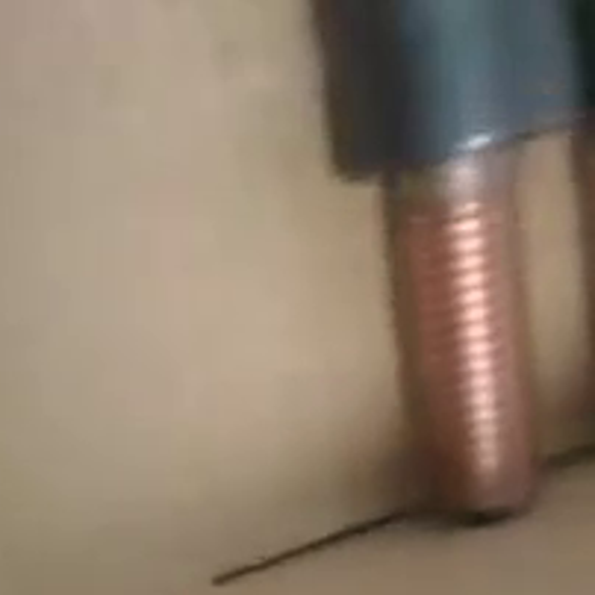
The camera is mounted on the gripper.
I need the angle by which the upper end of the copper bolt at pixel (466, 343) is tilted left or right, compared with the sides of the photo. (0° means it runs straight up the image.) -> 7 deg left.
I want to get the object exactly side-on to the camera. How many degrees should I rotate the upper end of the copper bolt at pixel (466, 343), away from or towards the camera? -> Turn it 1 deg towards the camera.
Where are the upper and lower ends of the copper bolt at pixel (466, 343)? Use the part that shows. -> (443, 161) and (488, 520)
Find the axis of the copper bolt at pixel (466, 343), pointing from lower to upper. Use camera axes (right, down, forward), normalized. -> (-0.18, -0.98, 0.07)
